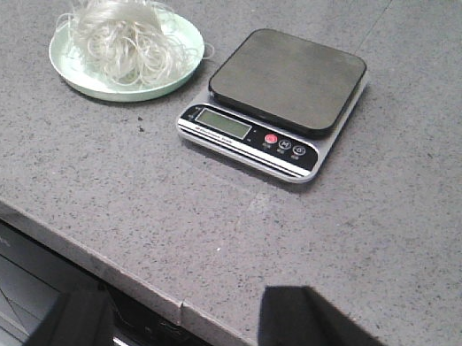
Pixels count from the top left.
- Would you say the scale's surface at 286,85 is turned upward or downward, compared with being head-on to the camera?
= up
